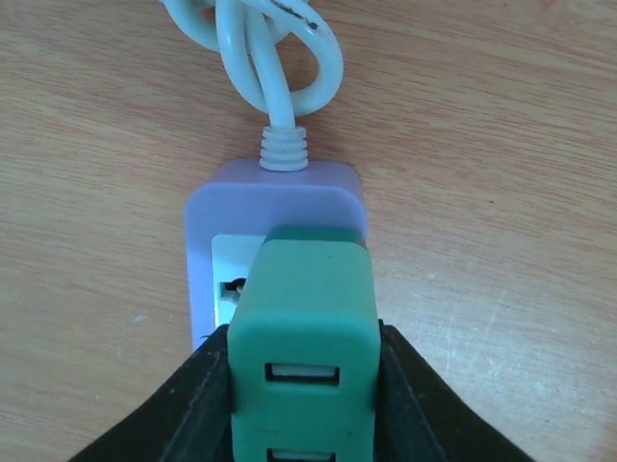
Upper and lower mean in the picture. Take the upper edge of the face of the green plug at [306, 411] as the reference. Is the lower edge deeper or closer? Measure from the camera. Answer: Deeper
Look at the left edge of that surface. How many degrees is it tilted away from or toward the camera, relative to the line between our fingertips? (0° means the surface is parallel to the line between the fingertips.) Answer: Away from the camera by 2 degrees
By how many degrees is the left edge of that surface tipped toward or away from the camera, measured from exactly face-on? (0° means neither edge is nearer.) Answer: Away from the camera by 3 degrees
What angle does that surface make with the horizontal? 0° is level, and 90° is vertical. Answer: 8 degrees
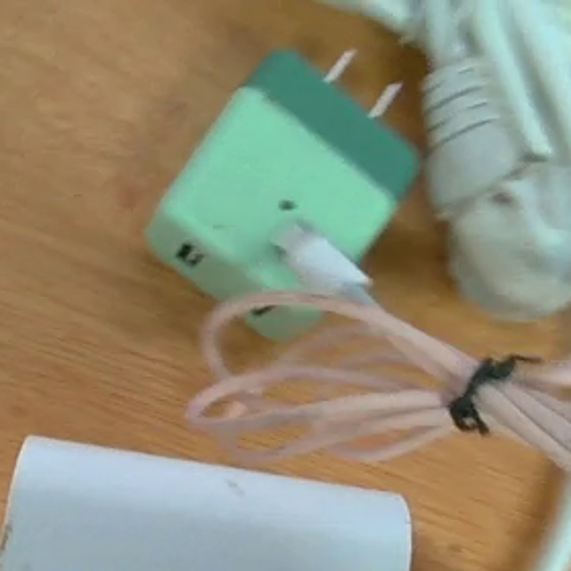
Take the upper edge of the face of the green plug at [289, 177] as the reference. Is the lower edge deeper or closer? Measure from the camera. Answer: Closer
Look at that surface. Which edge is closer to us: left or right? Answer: The left edge
